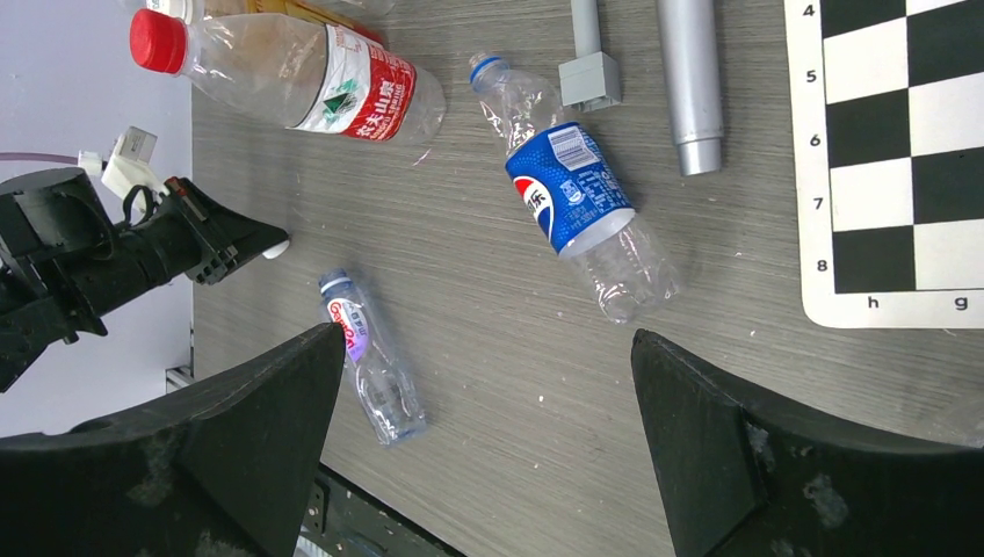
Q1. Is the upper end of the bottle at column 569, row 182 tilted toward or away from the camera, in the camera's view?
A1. Away.

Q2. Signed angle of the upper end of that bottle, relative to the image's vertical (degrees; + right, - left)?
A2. -32

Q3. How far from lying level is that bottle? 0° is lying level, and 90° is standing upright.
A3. 6 deg.

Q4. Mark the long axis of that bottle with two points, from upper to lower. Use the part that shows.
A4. column 483, row 48 and column 650, row 311

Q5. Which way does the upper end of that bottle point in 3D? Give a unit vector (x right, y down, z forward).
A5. [-0.44, -0.84, 0.32]

